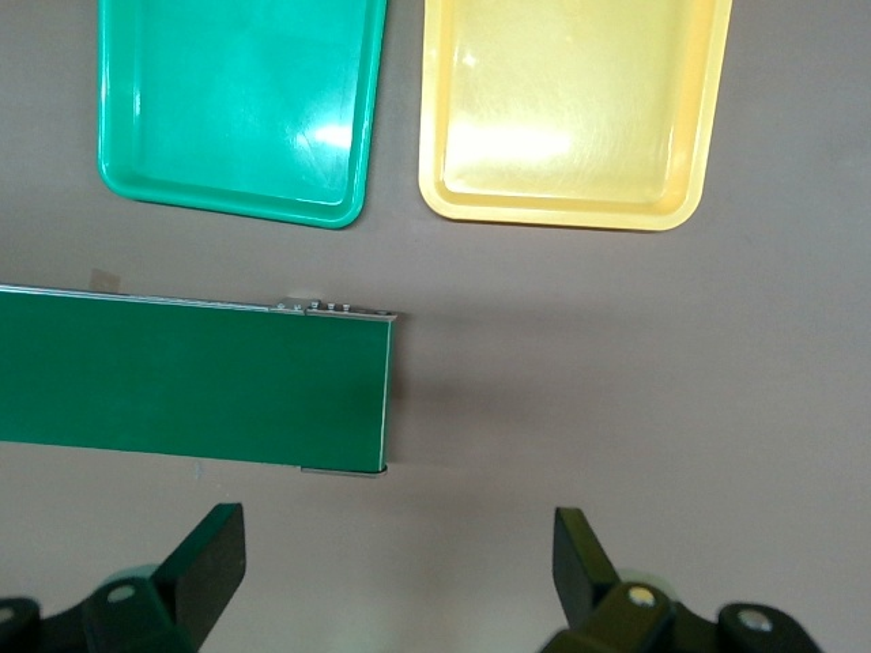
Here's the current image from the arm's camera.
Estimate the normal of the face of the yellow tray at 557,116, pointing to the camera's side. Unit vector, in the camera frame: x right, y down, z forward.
(-0.02, 0.22, -0.98)
